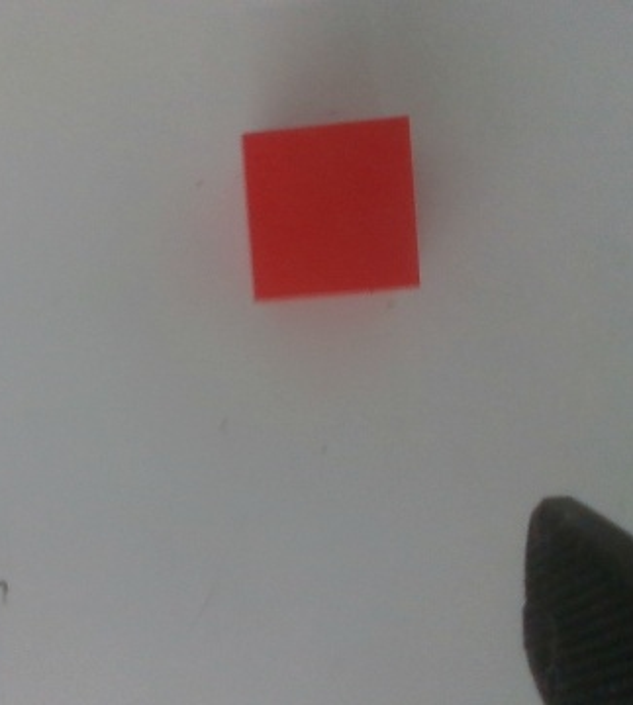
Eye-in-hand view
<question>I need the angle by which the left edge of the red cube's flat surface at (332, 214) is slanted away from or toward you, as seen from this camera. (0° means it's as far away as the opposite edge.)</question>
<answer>Toward me by 2°.</answer>
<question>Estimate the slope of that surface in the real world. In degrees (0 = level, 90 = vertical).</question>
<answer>10°.</answer>
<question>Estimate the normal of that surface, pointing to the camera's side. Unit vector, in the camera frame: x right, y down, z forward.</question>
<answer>[0.02, 0.23, -0.97]</answer>
